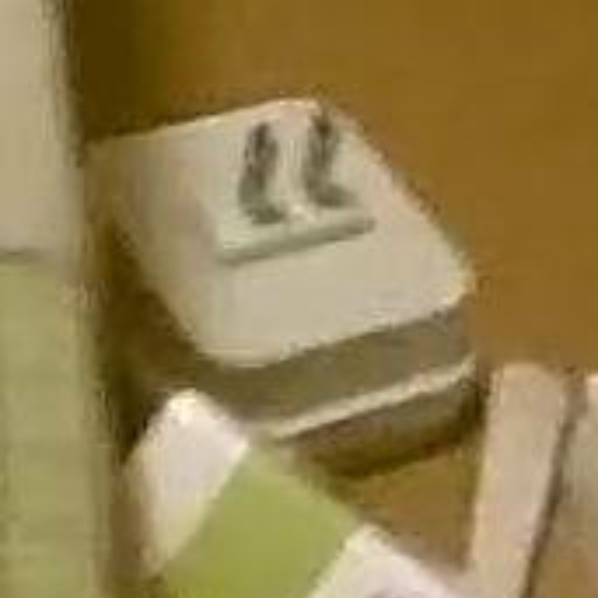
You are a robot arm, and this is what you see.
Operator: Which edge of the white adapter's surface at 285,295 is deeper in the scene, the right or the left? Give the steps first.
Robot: Normal (right, down, forward): (0.26, -0.66, -0.71)
Result: right
